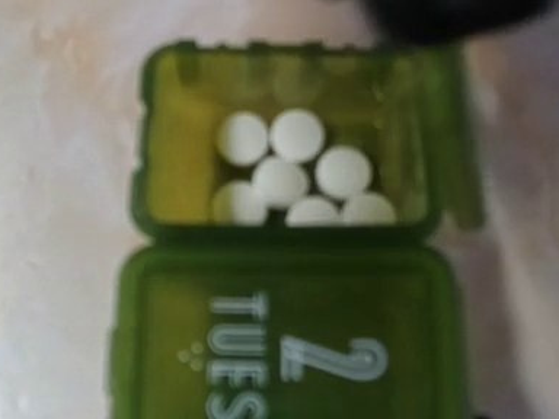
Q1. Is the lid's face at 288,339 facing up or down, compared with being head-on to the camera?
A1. Up.

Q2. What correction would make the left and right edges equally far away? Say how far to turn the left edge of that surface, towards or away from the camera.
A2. Turn it 1 degree away from the camera.

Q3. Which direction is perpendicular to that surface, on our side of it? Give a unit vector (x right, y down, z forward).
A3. x=0.00, y=-0.33, z=-0.94

